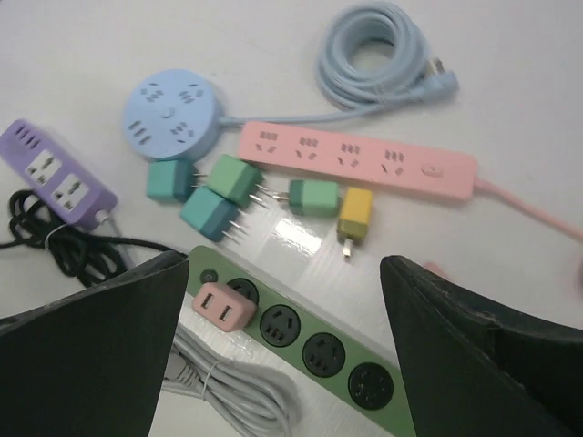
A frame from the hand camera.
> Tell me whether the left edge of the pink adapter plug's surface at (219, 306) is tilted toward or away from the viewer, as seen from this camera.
away
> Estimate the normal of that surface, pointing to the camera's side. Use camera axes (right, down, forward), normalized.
[-0.16, -0.17, -0.97]
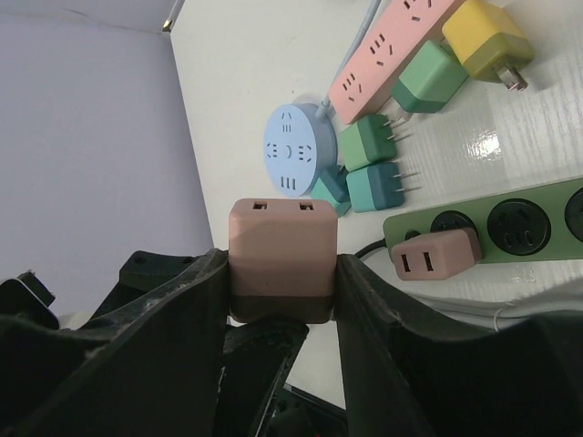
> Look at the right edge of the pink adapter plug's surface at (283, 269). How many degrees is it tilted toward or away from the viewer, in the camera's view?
toward by 2 degrees
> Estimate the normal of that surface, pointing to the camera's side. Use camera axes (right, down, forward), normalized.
[-0.01, 0.24, -0.97]
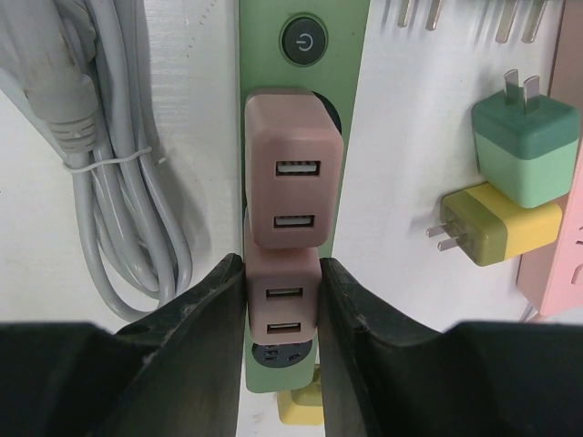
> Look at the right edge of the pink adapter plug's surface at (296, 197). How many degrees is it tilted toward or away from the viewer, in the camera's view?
away by 9 degrees
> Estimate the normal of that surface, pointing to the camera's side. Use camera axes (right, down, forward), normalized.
[0.12, 0.54, -0.83]
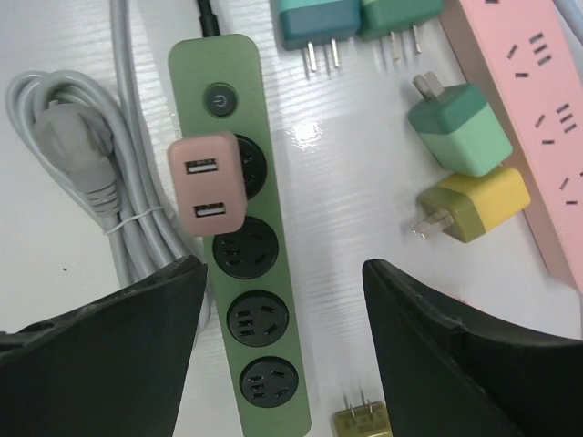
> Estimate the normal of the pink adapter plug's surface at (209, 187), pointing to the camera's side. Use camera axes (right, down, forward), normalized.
[0.14, 0.26, -0.95]
